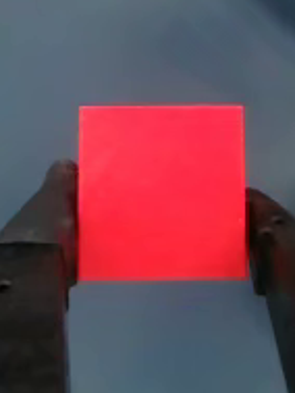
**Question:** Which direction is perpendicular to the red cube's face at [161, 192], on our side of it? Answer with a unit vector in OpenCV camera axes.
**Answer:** (0.01, 0.17, -0.99)

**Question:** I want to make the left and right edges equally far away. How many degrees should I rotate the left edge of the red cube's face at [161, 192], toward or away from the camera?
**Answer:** turn it away from the camera by 2 degrees

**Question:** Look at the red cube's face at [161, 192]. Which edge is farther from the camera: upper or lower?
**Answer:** lower

